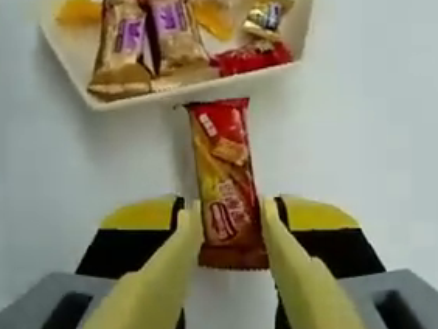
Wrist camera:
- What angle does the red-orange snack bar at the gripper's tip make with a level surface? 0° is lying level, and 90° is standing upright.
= 4°.
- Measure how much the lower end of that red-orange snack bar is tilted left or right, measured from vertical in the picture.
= 8° right.
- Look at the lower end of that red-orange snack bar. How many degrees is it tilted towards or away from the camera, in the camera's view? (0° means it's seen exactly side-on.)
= 9° towards the camera.
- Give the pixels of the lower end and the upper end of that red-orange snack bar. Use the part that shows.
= x=239, y=272 and x=215, y=100
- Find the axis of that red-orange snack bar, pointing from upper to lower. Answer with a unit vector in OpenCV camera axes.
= x=0.12, y=0.97, z=-0.21
